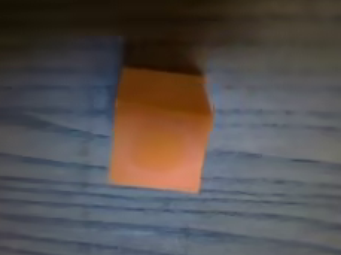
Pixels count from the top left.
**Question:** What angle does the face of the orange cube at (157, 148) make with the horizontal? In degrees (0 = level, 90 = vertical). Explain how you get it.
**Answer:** Normal (right, down, forward): x=0.04, y=0.33, z=-0.94
Up: x=0.05, y=0.42, z=-0.91
Result: 5°

